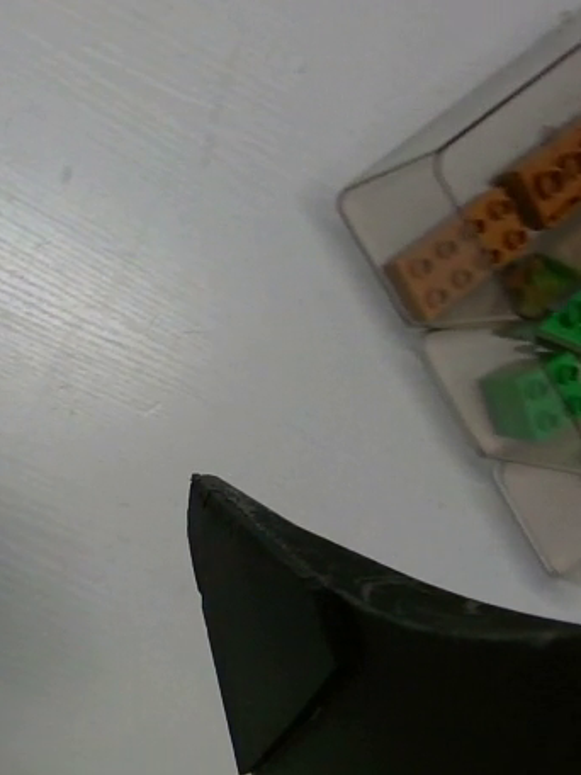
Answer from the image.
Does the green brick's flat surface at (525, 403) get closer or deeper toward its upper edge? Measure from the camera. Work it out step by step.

Normal (right, down, forward): x=-0.72, y=0.57, z=-0.40
Result: closer

